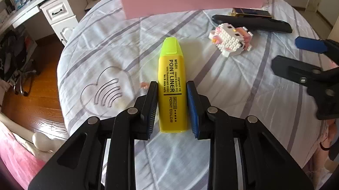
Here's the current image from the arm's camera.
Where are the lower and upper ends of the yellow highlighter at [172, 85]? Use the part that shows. [173, 132] and [171, 37]
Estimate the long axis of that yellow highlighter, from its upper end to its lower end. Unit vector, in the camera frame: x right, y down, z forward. x=0.02, y=0.94, z=-0.33
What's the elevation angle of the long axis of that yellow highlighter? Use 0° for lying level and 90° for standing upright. 5°
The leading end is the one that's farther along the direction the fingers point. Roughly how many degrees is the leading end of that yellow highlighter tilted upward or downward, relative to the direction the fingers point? 36° upward
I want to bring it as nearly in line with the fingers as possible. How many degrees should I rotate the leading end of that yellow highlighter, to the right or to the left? turn it 1° to the right
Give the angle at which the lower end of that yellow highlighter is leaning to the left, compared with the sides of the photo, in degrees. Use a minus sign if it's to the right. -2
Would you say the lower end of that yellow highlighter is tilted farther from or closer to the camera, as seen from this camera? closer to the camera
